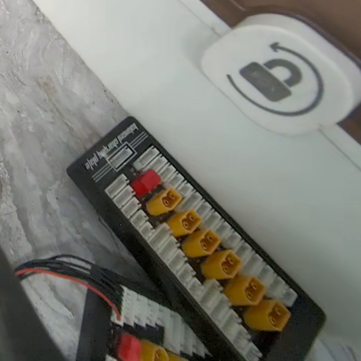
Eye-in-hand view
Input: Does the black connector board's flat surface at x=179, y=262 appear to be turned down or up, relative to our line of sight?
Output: Up.
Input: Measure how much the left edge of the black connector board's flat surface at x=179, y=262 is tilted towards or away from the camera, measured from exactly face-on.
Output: Towards the camera by 33°.
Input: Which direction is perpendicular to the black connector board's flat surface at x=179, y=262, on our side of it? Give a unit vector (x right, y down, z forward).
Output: (0.54, -0.31, -0.79)
